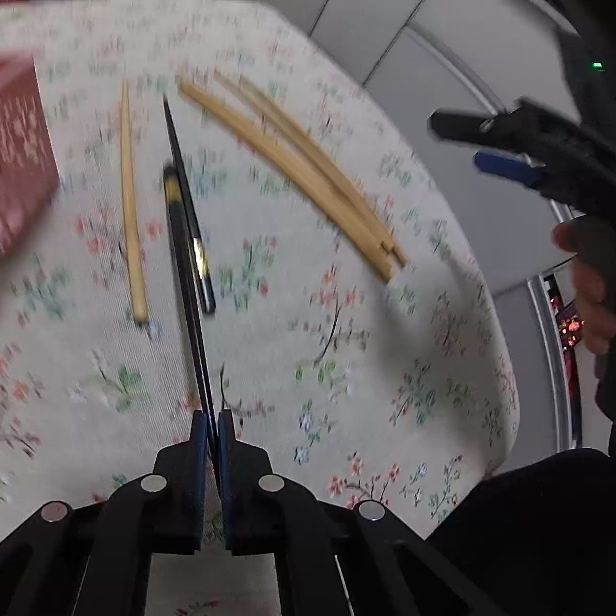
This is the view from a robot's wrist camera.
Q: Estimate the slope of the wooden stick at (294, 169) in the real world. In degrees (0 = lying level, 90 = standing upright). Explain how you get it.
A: Ends: left (177, 82); right (394, 276)
Axis, right to left (right, down, forward): x=-0.65, y=-0.76, z=-0.02
Up: x=0.45, y=-0.34, z=-0.83
Result: 1°.
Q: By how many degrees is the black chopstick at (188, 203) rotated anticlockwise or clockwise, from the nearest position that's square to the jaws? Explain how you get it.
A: Ends: upper (163, 95); lower (212, 314)
Axis, lower to upper (right, down, forward): x=-0.28, y=-0.92, z=0.26
Fingers: x=-0.30, y=-0.16, z=0.94
Result: 13° anticlockwise.
